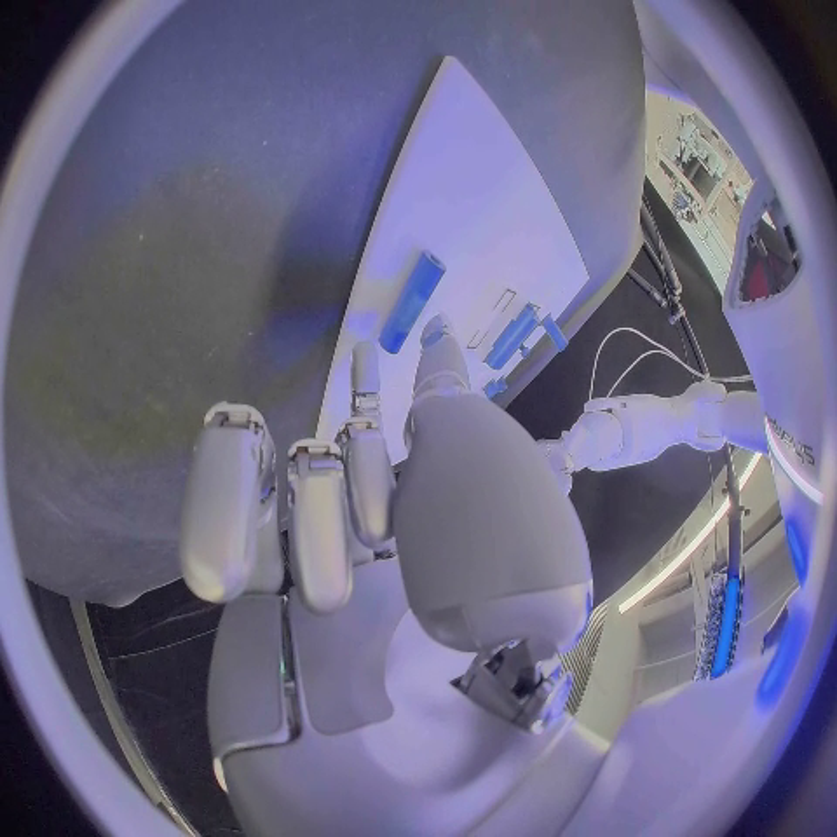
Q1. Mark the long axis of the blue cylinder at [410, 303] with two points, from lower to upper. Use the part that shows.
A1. [385, 349] and [436, 258]

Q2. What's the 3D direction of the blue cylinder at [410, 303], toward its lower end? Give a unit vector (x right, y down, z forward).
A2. x=-0.55, y=0.57, z=0.61

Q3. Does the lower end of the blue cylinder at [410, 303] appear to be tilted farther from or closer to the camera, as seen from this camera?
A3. Farther from the camera.

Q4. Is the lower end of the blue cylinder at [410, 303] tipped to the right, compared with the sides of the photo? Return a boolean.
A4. False

